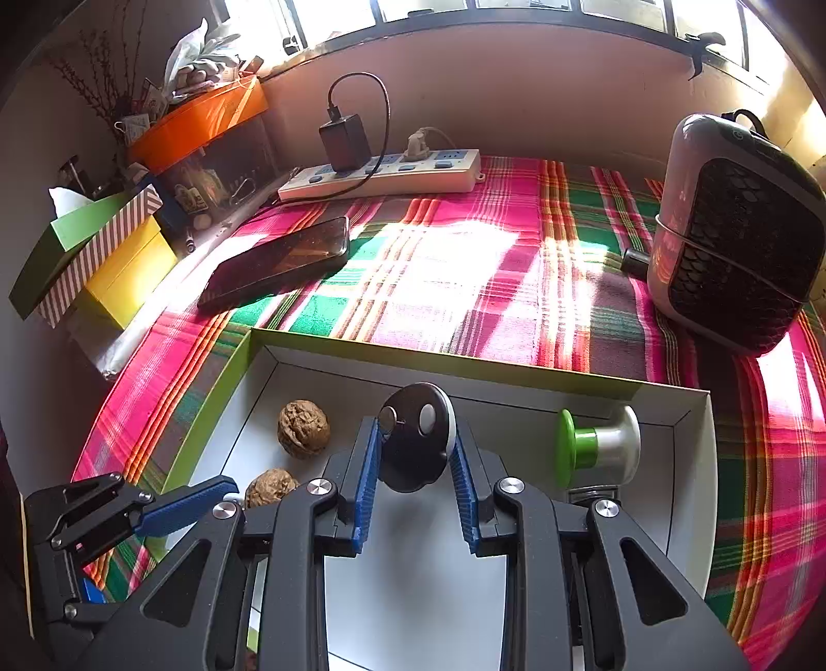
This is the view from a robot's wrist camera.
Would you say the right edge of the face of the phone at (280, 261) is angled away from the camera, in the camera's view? no
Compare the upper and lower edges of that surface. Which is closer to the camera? the lower edge
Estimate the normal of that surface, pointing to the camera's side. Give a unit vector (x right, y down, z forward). (-0.20, -0.63, -0.75)
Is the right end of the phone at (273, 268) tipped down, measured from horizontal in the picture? no
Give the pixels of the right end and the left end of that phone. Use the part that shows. (354, 239) and (194, 302)
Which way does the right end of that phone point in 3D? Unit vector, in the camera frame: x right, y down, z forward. (0.96, -0.26, -0.04)
